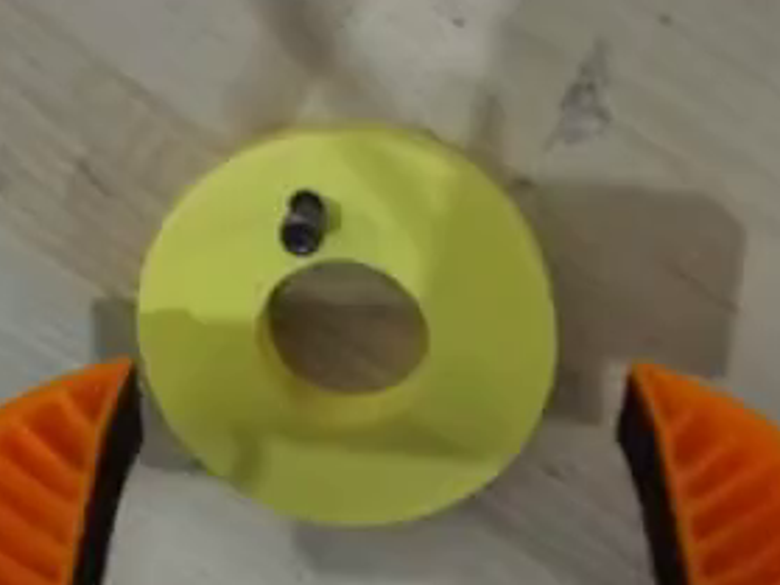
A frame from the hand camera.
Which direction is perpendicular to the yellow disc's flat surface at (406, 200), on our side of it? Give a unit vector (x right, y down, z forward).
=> [-0.08, 0.30, -0.95]
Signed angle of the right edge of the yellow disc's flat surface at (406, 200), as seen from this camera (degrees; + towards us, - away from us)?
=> 4
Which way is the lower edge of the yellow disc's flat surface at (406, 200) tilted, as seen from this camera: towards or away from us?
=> Away from us.
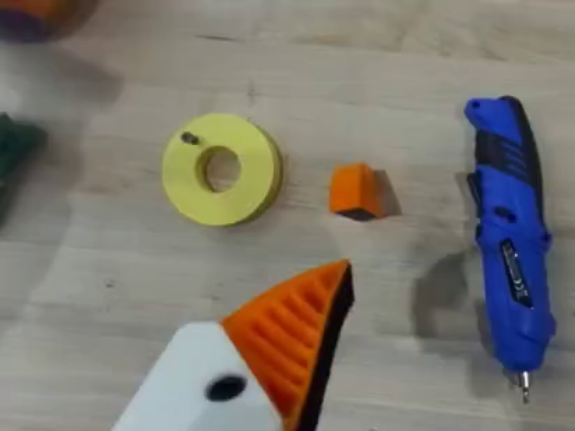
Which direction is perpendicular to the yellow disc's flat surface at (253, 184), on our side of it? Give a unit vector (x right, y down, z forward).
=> [-0.34, -0.08, -0.94]
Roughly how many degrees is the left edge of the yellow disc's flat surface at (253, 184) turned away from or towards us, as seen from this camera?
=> 23 degrees away from us.
